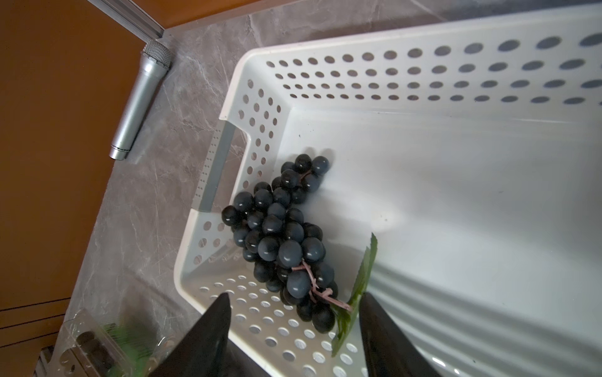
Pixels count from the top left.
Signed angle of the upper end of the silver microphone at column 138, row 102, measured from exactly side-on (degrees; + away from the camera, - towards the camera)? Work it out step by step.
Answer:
Ends: upper column 160, row 43; lower column 117, row 160
Axis, lower to upper (right, down, forward): [0.50, -0.85, -0.18]
Result: -11
